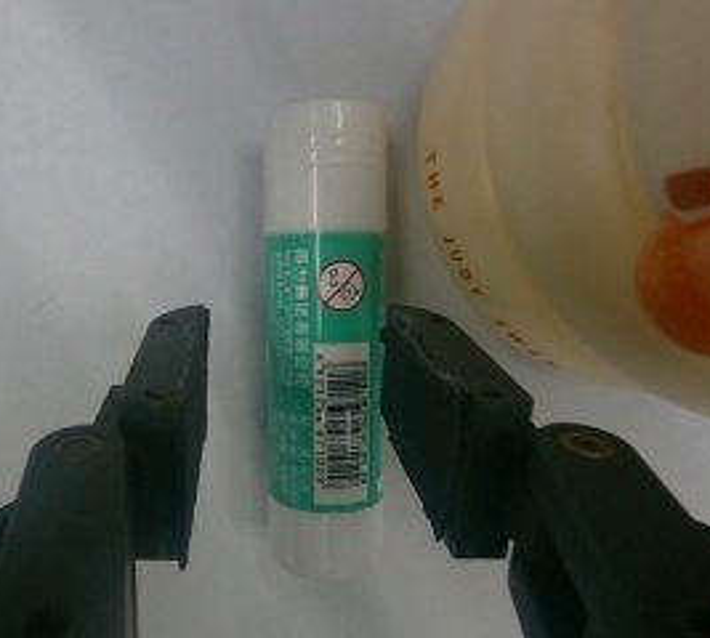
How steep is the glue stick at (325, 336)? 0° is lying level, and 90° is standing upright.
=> 0°
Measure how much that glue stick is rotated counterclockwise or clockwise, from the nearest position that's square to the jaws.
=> Counterclockwise by 1°
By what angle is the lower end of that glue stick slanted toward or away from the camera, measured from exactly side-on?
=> Away by 8°
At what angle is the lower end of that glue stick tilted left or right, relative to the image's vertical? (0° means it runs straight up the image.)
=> 0°
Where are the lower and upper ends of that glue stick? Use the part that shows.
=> (325, 576) and (324, 101)
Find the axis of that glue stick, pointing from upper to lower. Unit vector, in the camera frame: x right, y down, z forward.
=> [0.00, 1.00, 0.08]
